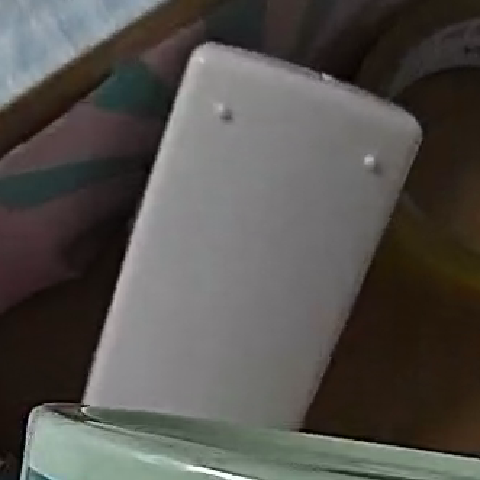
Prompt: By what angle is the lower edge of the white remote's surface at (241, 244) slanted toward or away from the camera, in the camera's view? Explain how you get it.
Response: Normal (right, down, forward): (-0.01, 0.32, -0.95)
Result: away by 19 deg

